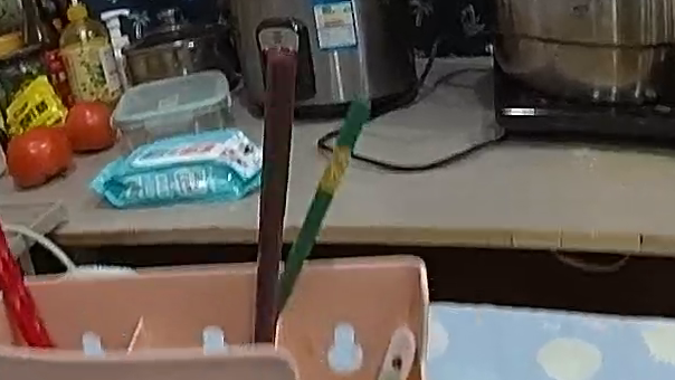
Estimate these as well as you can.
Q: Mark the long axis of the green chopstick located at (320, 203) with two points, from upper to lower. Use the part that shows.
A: (363, 97) and (275, 310)
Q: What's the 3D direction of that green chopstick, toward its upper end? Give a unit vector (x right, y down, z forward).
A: x=0.38, y=-0.89, z=-0.25
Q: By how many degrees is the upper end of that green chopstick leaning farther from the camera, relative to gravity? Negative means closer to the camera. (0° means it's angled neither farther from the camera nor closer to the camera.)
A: 6
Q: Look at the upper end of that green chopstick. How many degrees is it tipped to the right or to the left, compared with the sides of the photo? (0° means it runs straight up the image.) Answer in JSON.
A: {"direction": "right", "degrees": 23}
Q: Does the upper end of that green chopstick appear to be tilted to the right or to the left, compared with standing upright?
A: Right
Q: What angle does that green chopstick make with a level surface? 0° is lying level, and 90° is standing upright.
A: 62 deg
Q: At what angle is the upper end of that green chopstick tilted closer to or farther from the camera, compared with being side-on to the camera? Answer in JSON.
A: {"direction": "closer", "degrees": 17}
